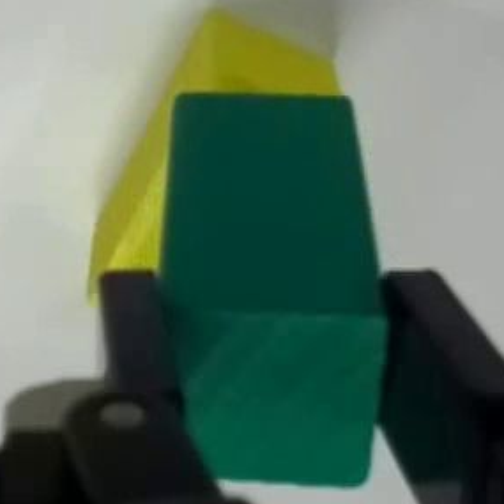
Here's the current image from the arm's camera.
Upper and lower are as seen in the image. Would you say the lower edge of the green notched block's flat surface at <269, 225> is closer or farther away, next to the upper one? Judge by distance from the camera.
Closer
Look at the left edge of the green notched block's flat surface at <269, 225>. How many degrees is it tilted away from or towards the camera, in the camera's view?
4 deg towards
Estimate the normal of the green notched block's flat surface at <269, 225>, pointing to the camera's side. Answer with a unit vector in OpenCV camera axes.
(0.03, -0.81, -0.58)
